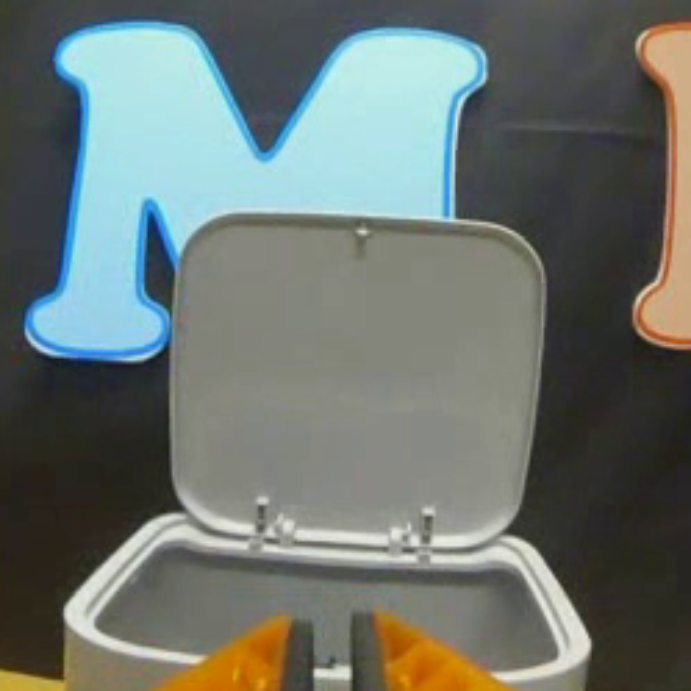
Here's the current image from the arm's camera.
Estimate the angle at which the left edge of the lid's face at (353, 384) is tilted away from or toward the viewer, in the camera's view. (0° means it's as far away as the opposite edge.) away by 4 degrees
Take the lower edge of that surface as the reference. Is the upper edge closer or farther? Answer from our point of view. closer
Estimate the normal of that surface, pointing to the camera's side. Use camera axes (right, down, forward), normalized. [-0.08, 0.24, -0.97]
